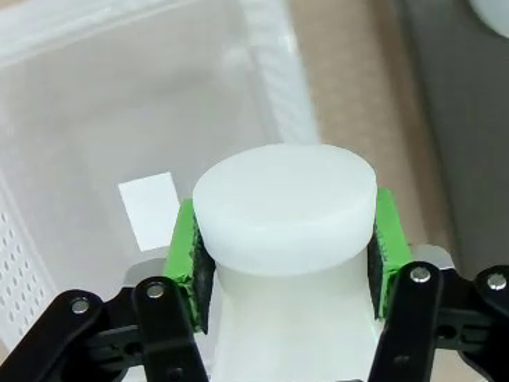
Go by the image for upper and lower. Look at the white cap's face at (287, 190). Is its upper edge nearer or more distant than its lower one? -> more distant
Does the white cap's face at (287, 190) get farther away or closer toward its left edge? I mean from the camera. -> farther away
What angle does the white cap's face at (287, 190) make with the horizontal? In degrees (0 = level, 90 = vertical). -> 77°
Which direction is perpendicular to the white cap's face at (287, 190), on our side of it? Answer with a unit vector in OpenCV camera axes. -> x=-0.12, y=-0.81, z=-0.58
